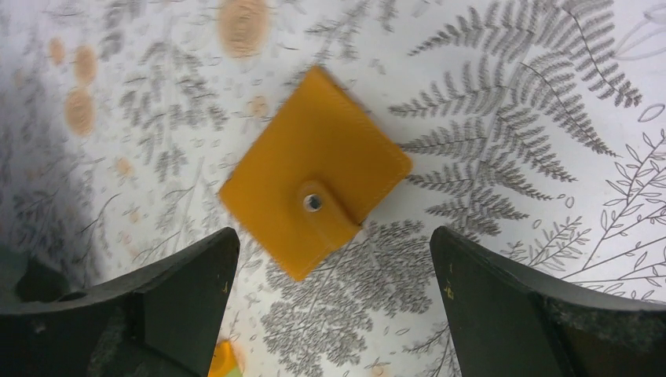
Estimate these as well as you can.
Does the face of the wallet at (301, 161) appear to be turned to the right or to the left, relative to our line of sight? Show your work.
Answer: Normal (right, down, forward): [-0.39, 0.15, -0.91]
Result: Left.
